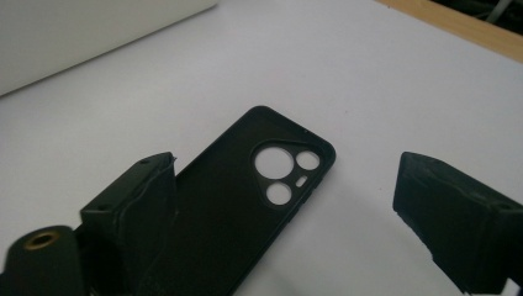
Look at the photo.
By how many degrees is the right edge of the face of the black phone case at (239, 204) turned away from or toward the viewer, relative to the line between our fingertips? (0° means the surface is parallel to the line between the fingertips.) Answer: 0°
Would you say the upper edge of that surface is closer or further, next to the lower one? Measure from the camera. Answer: further
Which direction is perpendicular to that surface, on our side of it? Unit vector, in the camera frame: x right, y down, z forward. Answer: x=0.02, y=-0.56, z=-0.83
